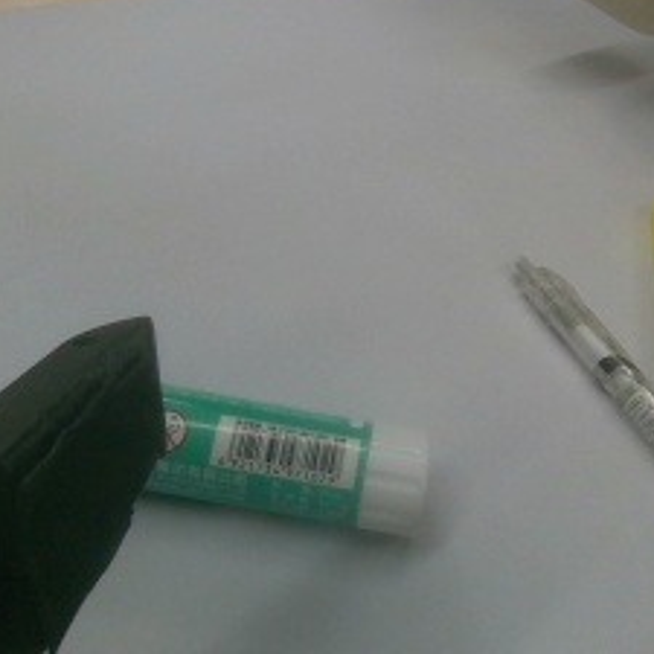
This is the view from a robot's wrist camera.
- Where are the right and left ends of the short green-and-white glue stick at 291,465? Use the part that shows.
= 429,488 and 149,441
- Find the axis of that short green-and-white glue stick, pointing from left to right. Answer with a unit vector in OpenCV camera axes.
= x=0.98, y=0.16, z=-0.08
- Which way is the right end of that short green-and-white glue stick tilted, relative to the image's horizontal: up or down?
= Down.
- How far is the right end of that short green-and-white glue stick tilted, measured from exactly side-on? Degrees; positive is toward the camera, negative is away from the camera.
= 6
